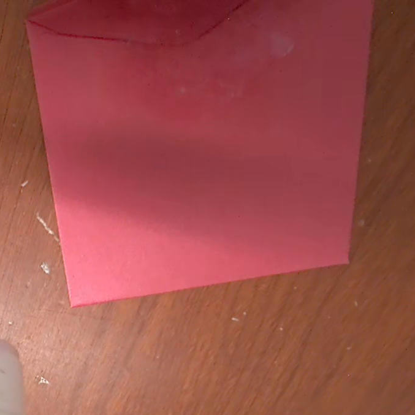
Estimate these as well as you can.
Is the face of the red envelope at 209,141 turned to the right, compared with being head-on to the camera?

yep

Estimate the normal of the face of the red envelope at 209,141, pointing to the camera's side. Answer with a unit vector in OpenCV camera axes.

(0.22, 0.12, -0.97)

